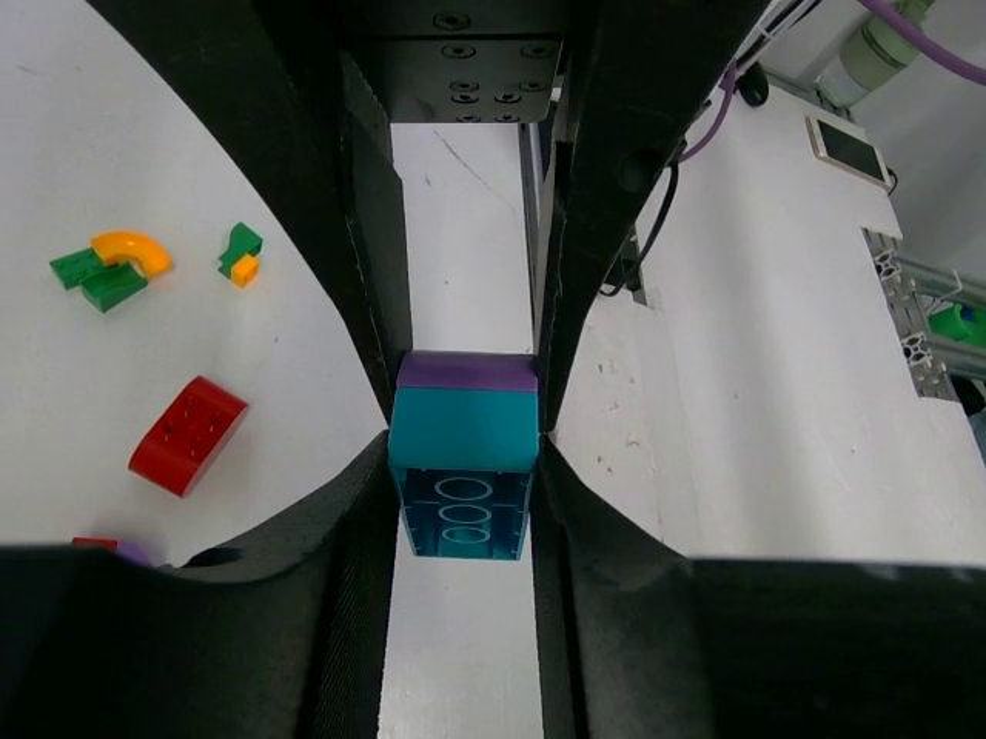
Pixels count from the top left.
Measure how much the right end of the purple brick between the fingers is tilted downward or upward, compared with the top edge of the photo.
Down by 2°.
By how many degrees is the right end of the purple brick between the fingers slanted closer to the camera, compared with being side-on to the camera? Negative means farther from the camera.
3
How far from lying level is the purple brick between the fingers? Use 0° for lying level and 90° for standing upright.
25°.
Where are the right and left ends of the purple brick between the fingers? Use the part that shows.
[537, 374] and [398, 369]
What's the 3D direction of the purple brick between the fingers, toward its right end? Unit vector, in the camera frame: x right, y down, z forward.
(1.00, 0.03, -0.01)
